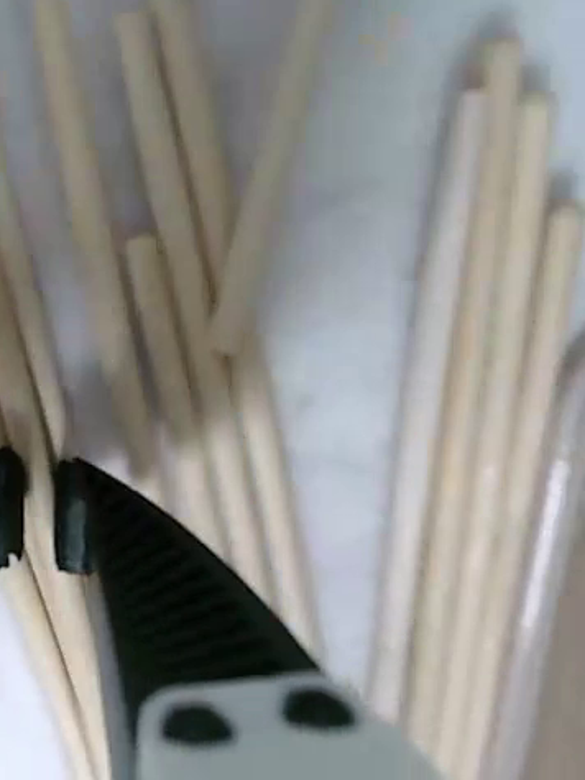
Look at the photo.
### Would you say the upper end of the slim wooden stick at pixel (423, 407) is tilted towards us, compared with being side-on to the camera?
yes

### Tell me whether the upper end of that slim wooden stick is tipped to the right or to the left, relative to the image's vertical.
right

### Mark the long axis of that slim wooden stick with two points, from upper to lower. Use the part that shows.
(468, 91) and (378, 717)

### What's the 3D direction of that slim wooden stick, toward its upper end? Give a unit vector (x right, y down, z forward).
x=0.05, y=-0.89, z=-0.46

